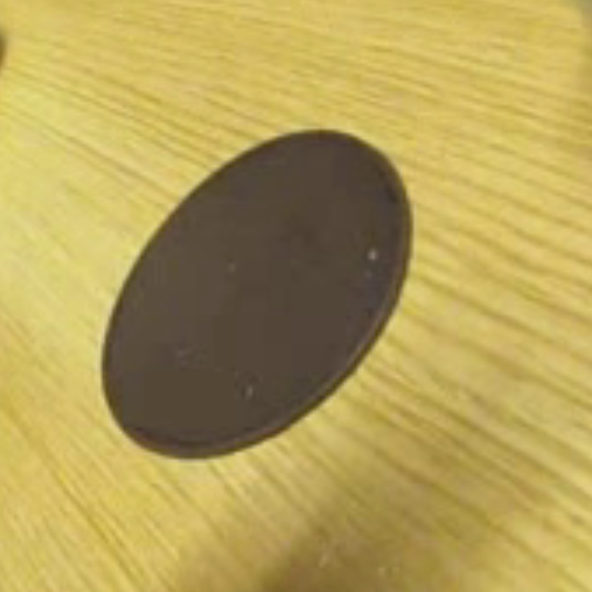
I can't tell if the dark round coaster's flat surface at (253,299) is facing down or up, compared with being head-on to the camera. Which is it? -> Up.
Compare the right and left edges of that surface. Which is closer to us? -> Right.
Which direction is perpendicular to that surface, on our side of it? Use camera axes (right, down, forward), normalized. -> [-0.58, -0.45, -0.67]
